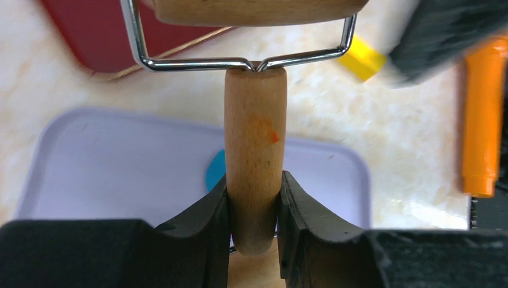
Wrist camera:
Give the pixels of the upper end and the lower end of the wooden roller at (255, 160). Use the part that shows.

(256, 68) and (255, 255)

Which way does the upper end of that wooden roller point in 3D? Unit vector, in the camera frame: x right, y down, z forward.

(0.00, -0.91, -0.42)

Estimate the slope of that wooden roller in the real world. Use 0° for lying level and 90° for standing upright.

38°

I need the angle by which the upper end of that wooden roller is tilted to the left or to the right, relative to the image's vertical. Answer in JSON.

{"direction": "right", "degrees": 1}

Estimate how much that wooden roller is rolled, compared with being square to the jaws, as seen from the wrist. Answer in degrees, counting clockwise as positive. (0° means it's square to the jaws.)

1

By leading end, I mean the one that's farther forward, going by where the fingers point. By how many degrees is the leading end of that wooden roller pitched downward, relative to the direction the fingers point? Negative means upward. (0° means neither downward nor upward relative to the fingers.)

-65

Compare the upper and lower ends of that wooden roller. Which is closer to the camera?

The upper end

